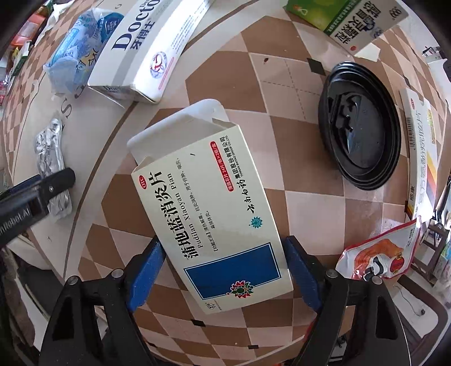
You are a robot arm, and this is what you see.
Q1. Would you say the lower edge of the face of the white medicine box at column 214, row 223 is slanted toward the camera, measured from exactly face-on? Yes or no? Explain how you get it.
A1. Normal (right, down, forward): [-0.04, 0.10, -0.99]
Result: no

